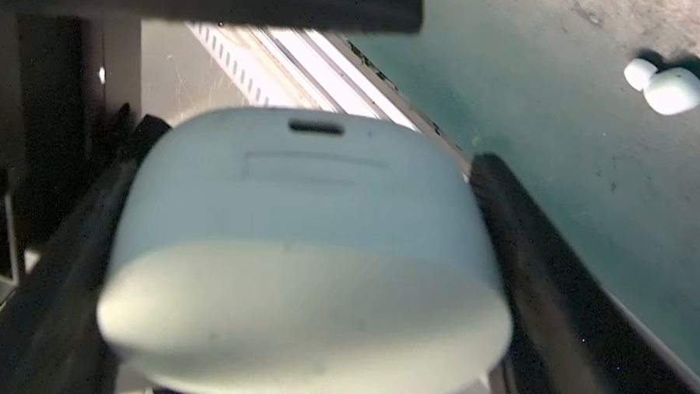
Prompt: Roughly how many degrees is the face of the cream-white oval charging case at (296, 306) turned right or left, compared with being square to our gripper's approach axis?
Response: right by 1°

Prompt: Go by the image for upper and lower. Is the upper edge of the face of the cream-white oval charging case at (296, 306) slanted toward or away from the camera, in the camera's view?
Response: toward

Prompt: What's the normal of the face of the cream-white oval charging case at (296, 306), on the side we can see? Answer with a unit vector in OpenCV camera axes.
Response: (0.10, 0.74, -0.67)

